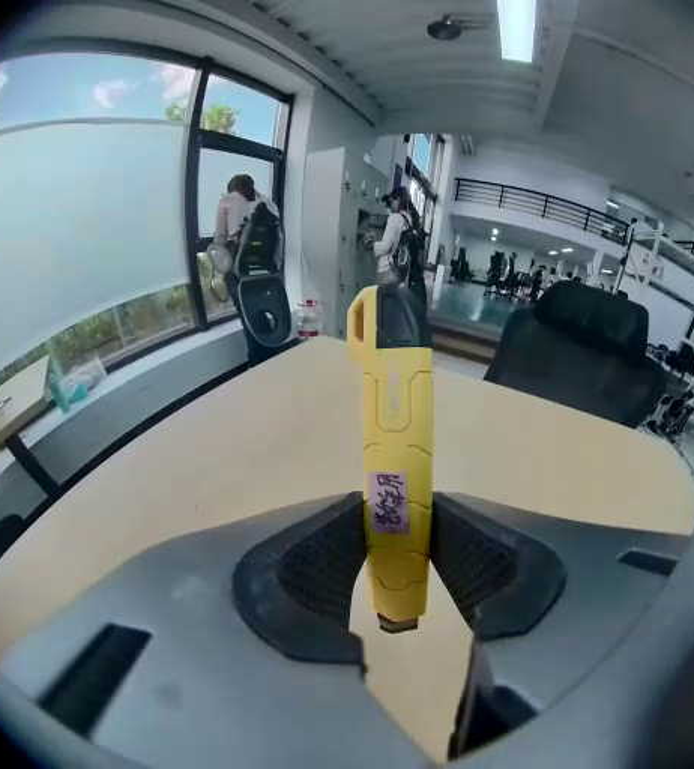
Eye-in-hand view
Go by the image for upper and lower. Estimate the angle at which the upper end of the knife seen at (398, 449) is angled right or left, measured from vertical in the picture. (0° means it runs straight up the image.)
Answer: 1° left
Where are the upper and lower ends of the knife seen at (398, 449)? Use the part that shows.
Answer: (395, 285) and (401, 631)
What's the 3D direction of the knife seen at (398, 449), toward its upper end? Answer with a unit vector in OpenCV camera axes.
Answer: (-0.01, -1.00, 0.03)
